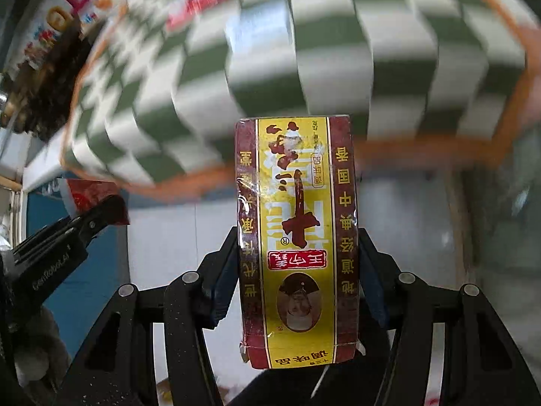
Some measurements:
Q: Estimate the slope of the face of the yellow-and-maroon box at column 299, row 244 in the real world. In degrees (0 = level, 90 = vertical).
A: 15 degrees
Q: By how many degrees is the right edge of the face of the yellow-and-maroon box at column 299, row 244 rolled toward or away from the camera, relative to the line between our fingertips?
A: away by 2 degrees
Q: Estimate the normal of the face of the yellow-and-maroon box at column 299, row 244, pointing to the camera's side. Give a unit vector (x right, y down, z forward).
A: (-0.08, -0.06, -0.99)
